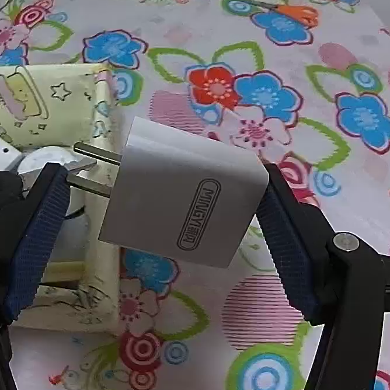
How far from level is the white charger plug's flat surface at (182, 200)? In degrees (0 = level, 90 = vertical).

57 deg.

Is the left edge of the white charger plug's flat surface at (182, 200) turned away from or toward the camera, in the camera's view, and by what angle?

Toward the camera by 2 deg.

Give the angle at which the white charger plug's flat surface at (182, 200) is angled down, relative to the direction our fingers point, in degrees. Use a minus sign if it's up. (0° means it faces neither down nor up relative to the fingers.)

-5

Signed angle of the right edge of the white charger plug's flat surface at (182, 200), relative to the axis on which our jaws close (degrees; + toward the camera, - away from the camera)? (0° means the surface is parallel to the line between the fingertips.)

1

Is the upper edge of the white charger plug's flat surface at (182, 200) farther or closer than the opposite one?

Closer.

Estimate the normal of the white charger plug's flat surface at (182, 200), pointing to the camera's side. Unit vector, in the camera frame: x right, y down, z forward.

(0.07, 0.48, -0.88)

